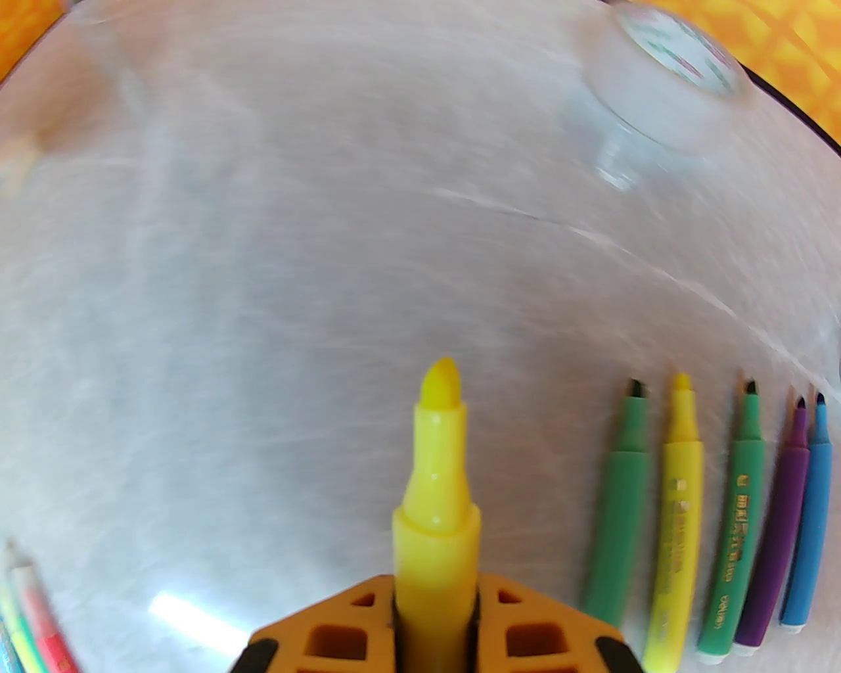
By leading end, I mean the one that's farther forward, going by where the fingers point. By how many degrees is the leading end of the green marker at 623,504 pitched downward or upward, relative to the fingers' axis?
Upward by 45°
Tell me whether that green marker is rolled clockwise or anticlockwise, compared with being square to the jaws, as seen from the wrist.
Clockwise
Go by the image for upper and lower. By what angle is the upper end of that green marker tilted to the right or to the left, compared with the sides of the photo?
To the right by 9°
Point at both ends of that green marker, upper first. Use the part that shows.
636,380 and 598,625
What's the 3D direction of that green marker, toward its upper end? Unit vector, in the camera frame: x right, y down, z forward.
(0.20, -0.92, 0.34)
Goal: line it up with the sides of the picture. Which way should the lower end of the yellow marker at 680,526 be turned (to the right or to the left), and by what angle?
Turn it to the right by 4°
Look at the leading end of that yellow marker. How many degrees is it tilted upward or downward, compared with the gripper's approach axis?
Upward by 47°
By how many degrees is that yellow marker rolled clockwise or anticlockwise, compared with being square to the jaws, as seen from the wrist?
Clockwise by 7°
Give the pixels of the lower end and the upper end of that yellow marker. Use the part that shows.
657,672 and 680,373
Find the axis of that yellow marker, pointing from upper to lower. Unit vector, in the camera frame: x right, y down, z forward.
(-0.08, 0.94, -0.33)
